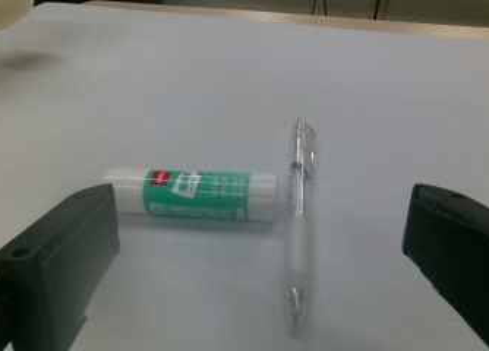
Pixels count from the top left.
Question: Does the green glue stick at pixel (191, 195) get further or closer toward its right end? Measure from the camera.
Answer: closer

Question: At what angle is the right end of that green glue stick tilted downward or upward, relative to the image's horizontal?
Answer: downward by 2°

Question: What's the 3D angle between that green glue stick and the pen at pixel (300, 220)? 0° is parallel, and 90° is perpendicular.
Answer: 87°

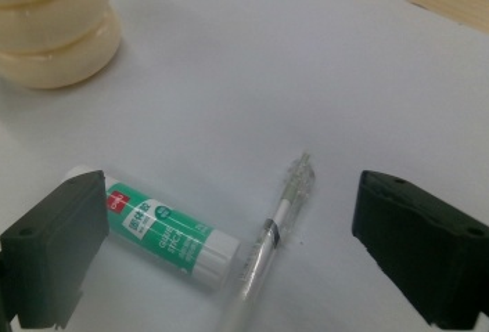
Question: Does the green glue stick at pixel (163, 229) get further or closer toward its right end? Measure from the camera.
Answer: closer

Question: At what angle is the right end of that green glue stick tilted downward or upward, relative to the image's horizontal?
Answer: downward by 31°

